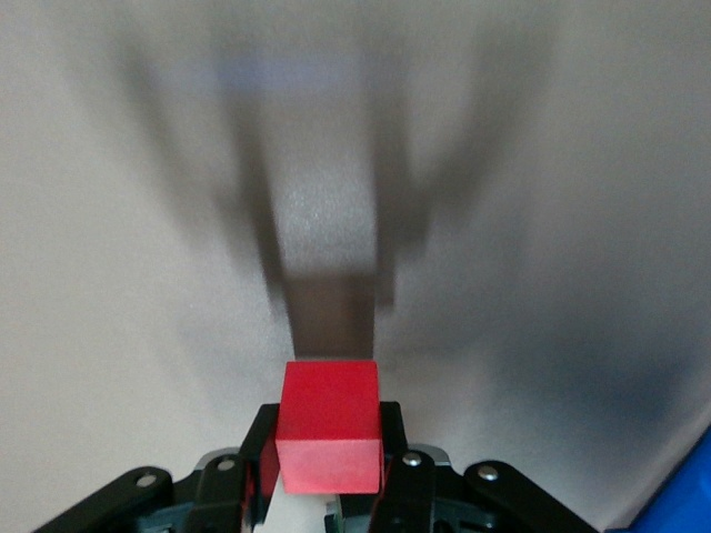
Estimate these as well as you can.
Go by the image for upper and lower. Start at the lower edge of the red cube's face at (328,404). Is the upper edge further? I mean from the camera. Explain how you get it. Normal (right, down, forward): [-0.02, -0.80, -0.61]
Result: Yes
